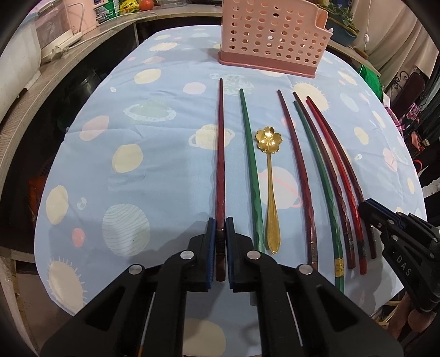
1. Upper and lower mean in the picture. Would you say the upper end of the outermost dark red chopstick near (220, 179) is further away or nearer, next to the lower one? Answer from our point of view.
Further away.
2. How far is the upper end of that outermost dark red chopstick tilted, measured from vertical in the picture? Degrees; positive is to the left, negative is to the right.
0
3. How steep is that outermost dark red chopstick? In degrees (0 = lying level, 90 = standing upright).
2 degrees.
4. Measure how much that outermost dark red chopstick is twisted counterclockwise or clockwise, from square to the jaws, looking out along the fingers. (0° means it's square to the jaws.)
0 degrees.
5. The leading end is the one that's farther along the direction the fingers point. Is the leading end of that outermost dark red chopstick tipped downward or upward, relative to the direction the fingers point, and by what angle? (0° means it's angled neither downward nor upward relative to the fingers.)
Up by 48 degrees.
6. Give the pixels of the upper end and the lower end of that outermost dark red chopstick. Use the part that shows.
(221, 78) and (220, 281)
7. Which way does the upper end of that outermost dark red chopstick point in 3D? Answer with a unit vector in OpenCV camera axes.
x=0.01, y=-0.90, z=0.44
